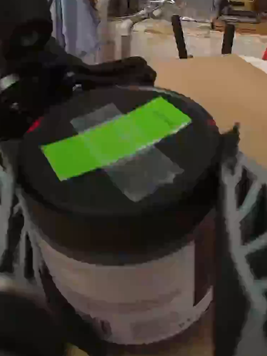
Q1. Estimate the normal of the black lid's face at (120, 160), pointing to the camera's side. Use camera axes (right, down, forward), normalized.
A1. [-0.06, -0.61, -0.79]

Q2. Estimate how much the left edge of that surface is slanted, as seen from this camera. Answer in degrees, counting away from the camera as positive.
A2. 6

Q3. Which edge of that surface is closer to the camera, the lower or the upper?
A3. Lower.

